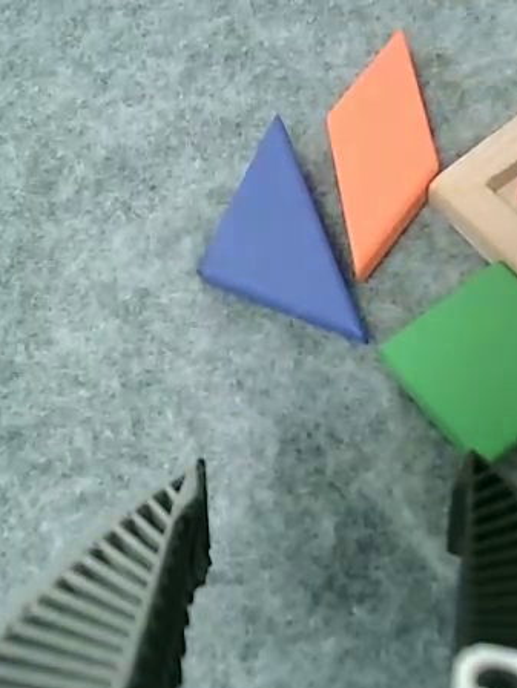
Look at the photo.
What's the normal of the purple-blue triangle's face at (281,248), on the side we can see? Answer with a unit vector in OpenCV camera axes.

(-0.27, -0.33, -0.90)

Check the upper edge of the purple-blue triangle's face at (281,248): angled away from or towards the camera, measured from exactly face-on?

Away.

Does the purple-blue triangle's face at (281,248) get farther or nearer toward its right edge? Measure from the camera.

Nearer.

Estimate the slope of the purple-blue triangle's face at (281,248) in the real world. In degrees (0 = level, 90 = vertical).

4 deg.

